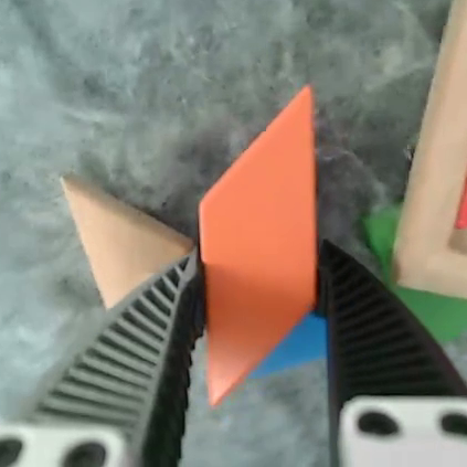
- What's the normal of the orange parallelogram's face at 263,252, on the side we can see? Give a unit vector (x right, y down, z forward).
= (-0.15, 0.22, -0.96)
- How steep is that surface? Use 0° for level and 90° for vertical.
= 5°
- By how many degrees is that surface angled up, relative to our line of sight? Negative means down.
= -15
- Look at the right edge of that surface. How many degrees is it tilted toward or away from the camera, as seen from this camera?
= 5° toward the camera
